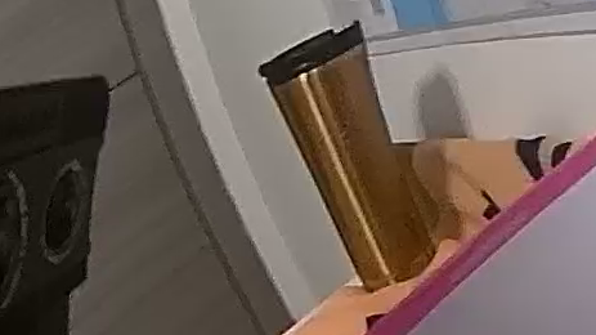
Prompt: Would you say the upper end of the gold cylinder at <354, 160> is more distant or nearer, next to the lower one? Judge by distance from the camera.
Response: nearer

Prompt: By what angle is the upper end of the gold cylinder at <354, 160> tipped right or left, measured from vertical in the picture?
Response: left by 24 deg

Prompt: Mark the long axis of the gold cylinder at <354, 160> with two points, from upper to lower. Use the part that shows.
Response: <306, 39> and <411, 279>

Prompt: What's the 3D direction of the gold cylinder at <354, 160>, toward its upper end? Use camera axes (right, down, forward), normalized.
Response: [-0.46, -0.85, -0.27]

